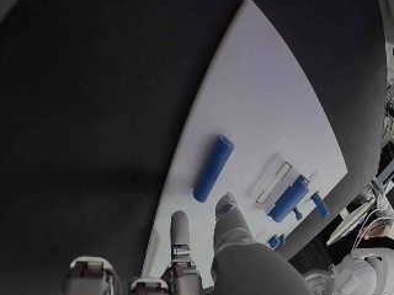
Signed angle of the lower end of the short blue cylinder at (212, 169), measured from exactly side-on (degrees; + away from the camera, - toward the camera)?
25
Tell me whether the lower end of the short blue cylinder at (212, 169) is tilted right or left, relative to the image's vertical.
Left.
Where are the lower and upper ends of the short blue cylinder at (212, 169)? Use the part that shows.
(197, 200) and (227, 139)
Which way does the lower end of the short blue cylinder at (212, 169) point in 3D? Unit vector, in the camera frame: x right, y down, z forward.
(-0.42, 0.83, 0.37)
